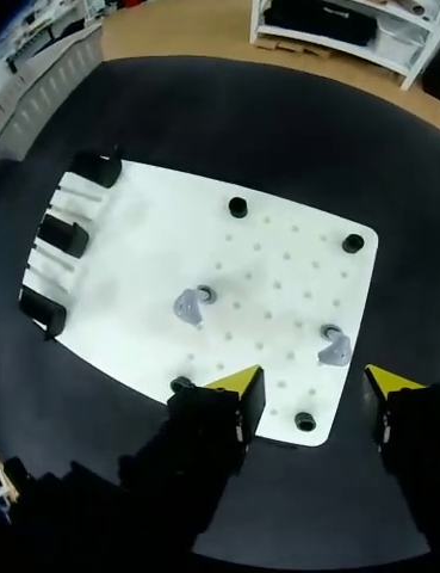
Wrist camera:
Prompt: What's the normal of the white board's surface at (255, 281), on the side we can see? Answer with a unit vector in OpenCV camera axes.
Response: (-0.17, -0.14, -0.97)

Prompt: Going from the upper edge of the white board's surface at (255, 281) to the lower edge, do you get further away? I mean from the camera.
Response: Nope.

